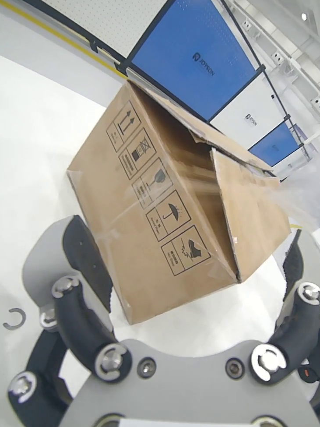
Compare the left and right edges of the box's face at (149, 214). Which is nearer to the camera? right
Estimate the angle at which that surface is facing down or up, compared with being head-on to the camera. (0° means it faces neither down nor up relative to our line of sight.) 5 degrees down
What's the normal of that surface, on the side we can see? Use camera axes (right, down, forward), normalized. (-0.64, 0.06, -0.76)
